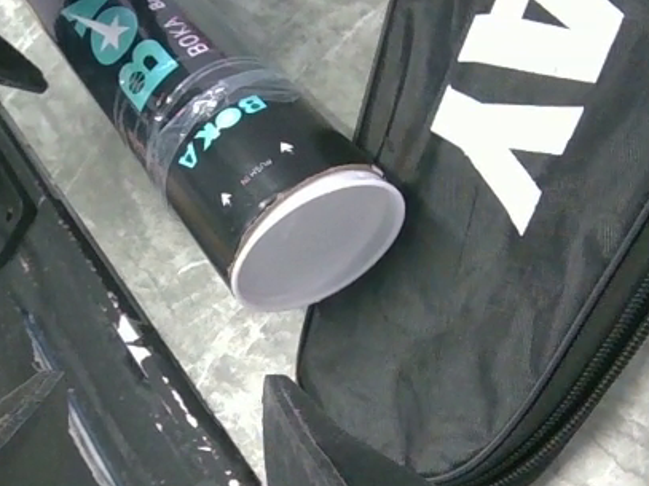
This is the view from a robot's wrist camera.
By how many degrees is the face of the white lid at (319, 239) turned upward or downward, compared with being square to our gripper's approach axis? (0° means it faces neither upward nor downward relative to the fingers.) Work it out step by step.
Normal (right, down, forward): (0.48, 0.68, -0.56)
Fingers: (-0.13, -0.71, 0.69)
Result: Down by 1°
